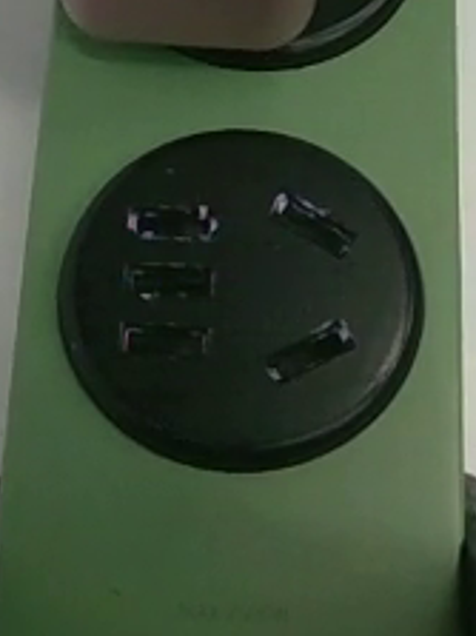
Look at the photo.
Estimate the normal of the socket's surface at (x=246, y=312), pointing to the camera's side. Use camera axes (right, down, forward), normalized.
(0.00, -0.38, -0.92)

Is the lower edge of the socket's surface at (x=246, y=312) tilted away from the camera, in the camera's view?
No

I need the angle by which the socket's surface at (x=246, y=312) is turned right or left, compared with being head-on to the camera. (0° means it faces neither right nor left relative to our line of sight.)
1 deg right

